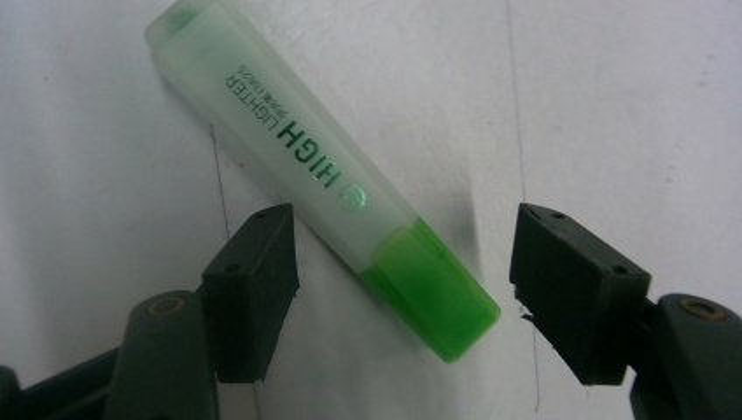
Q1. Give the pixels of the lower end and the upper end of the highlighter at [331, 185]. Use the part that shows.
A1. [476, 339] and [166, 9]

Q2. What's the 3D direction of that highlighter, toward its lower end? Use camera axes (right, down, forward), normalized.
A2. x=0.67, y=0.72, z=0.18

